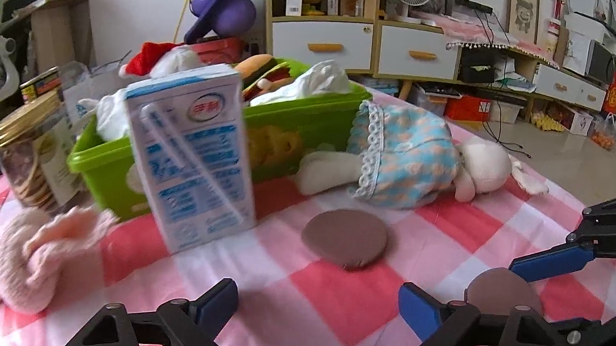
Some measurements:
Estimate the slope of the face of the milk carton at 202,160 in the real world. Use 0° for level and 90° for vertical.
89 deg.
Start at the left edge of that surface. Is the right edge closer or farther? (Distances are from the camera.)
Farther.
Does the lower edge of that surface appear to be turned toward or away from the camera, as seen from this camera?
Away.
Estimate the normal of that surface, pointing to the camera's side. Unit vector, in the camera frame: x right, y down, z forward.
x=0.49, y=0.44, z=-0.76
